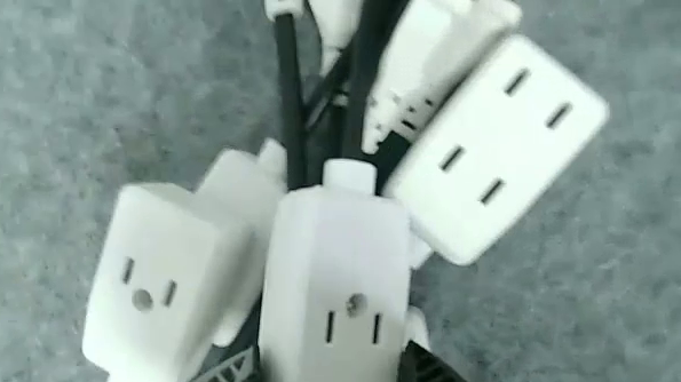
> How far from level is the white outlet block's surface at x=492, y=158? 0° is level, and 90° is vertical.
1°
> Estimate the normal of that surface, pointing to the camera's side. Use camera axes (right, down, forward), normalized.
(-0.19, 0.03, -0.98)
